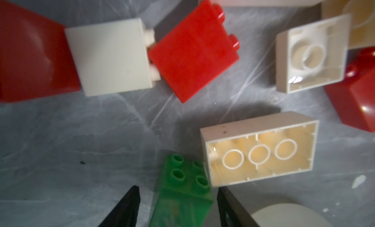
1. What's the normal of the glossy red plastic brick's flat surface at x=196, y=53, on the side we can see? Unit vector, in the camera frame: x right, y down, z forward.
x=0.01, y=0.28, z=-0.96
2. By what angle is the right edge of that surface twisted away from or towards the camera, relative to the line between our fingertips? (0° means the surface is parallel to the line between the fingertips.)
3 deg towards.
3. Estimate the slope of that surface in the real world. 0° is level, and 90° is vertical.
3 deg.
